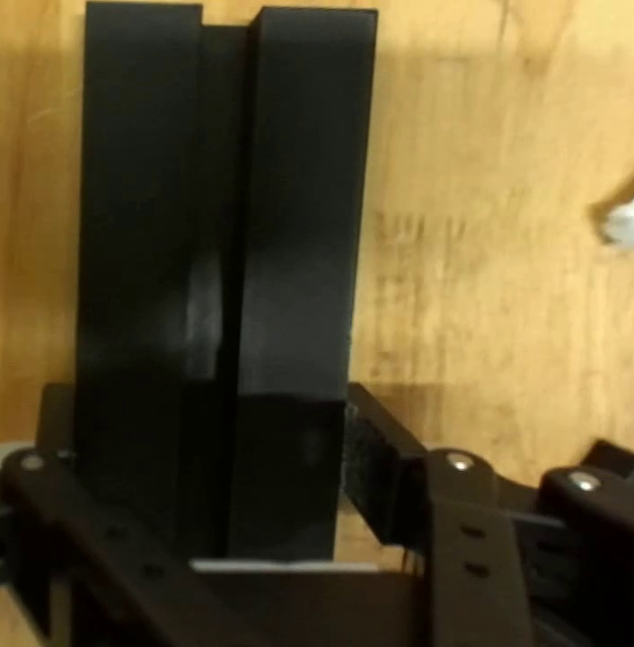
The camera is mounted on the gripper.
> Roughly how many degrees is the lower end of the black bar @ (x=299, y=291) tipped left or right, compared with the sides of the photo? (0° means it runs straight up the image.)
4° left
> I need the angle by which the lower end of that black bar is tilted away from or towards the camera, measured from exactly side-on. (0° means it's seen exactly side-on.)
6° away
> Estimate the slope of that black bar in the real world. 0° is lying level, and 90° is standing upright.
0°
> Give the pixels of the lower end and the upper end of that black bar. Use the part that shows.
(x=279, y=562) and (x=319, y=3)
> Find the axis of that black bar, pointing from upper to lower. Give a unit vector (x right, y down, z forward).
(-0.07, 0.99, 0.13)
